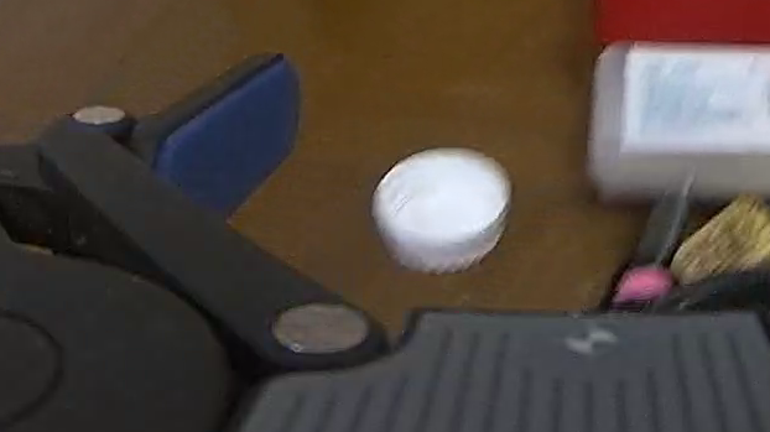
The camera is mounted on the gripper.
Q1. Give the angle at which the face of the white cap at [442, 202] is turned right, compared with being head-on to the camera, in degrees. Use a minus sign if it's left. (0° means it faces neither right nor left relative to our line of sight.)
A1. -7

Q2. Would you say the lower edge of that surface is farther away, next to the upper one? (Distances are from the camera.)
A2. No

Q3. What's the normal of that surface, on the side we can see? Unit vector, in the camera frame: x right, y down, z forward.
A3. (-0.13, -0.63, -0.76)

